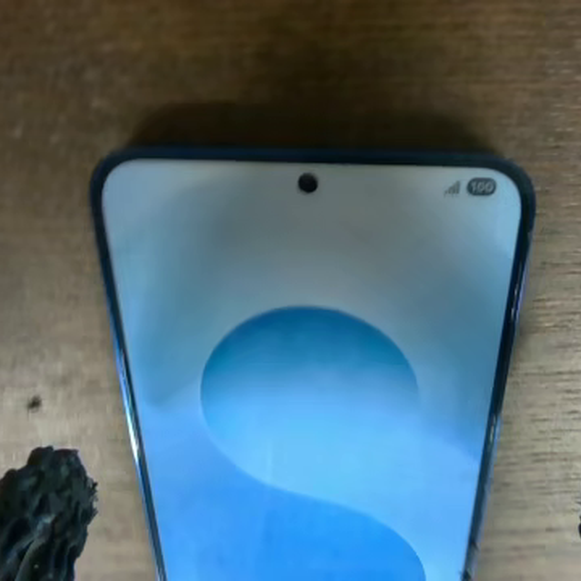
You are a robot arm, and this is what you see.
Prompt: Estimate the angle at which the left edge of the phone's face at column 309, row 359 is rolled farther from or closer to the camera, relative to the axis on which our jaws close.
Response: Farther by 2 degrees.

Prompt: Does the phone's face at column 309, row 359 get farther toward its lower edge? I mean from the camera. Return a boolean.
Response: True

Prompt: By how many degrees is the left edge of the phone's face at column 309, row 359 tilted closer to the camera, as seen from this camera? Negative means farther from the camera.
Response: -6

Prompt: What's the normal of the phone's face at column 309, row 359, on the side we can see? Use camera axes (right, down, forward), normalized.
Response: (-0.12, 0.40, -0.91)

